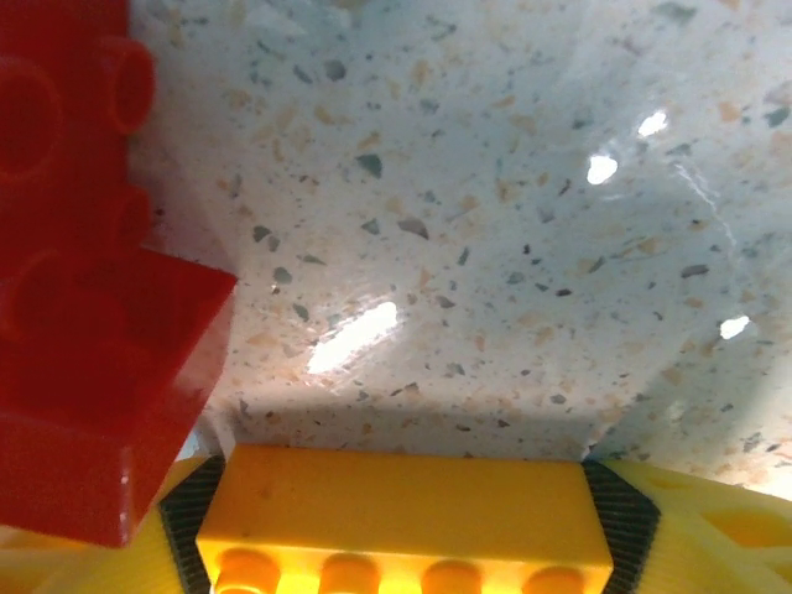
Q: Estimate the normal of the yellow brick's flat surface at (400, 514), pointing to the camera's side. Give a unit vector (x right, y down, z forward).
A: [0.03, -0.82, -0.57]
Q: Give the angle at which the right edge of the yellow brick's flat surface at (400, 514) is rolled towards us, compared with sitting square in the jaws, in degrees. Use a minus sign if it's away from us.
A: -3
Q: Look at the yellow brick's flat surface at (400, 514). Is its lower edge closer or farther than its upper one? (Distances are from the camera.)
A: Closer.
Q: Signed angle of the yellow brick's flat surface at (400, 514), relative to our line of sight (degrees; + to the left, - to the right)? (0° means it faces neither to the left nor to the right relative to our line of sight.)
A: -2
